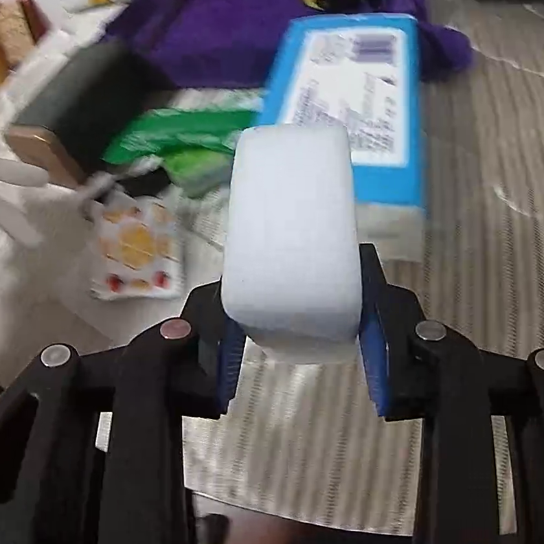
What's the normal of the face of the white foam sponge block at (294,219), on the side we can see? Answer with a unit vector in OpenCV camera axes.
(-0.13, -0.32, -0.94)

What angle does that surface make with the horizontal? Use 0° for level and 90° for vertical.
9 degrees

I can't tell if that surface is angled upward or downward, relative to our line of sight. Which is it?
Up

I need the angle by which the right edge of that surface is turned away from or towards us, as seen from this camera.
5 degrees towards

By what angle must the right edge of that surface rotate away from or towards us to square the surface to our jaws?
Turn it 4 degrees away from us

